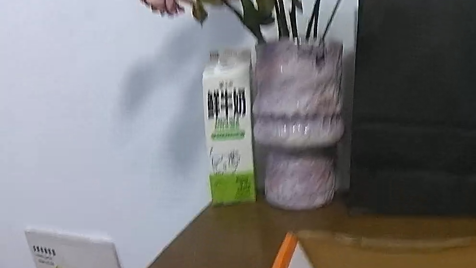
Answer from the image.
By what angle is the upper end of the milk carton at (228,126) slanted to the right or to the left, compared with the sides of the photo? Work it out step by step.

Ends: upper (227,50); lower (233,202)
Result: 2 degrees left

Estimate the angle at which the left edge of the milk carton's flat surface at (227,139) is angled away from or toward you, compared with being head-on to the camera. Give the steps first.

Normal (right, down, forward): x=-0.13, y=0.17, z=-0.98
Result: 9 degrees away

